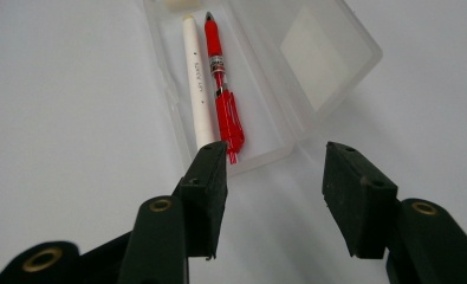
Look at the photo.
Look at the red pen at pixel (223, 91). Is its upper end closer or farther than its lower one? farther
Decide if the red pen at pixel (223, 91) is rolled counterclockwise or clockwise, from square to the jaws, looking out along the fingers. counterclockwise
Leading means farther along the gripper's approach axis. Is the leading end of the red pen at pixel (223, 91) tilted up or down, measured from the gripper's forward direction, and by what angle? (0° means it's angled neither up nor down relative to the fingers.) up by 49 deg
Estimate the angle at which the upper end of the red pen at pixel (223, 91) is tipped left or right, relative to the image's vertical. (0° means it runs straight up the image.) left by 12 deg
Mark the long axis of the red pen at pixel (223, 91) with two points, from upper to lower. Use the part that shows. (206, 12) and (238, 162)
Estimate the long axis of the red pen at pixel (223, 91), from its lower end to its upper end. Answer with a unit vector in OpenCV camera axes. (-0.19, -0.89, 0.41)
